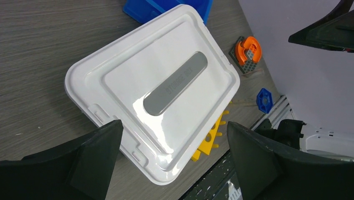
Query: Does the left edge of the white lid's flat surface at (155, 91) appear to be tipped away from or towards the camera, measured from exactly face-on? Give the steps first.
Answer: Normal (right, down, forward): [0.55, -0.20, -0.81]
Result: Towards.
